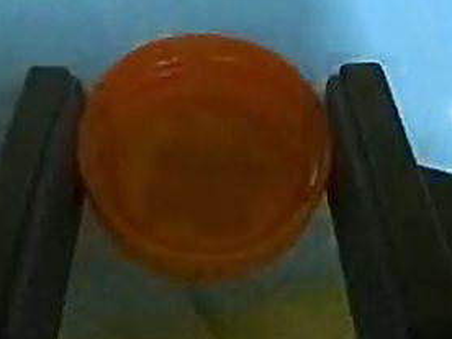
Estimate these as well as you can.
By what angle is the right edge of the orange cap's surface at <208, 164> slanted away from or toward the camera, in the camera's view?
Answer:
Away by 6 degrees
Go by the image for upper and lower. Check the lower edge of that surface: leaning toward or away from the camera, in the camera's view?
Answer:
Toward
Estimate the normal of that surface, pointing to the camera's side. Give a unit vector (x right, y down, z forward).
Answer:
x=0.11, y=-0.24, z=-0.96
